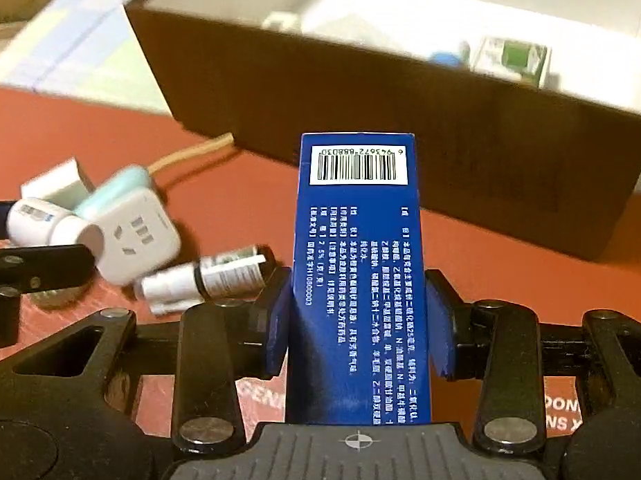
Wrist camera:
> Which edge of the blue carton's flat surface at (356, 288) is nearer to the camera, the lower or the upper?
lower
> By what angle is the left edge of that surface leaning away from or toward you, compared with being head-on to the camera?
1° away
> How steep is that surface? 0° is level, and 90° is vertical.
8°
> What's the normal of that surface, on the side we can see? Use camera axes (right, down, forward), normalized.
(-0.07, -0.46, -0.89)
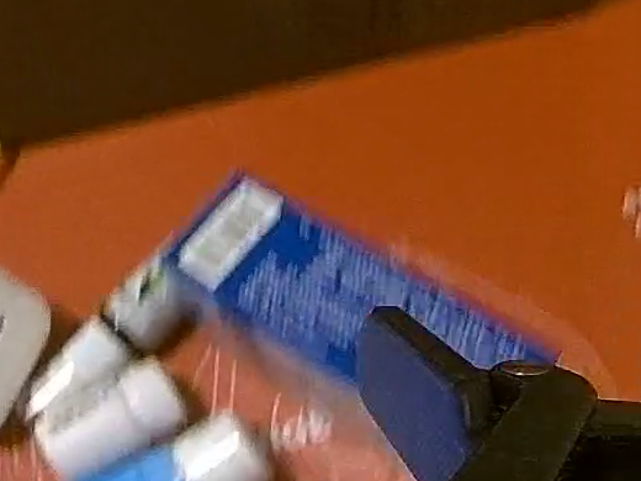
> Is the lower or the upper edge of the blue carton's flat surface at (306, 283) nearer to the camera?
lower
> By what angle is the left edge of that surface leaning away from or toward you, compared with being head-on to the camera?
12° away
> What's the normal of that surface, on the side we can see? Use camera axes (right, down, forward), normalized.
(-0.18, -0.51, -0.84)
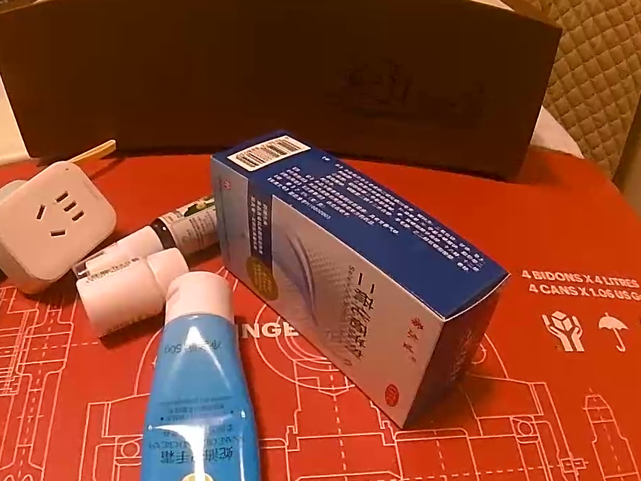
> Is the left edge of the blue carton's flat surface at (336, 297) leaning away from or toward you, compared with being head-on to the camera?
away
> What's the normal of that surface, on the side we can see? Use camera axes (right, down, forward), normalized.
(-0.73, 0.39, -0.57)
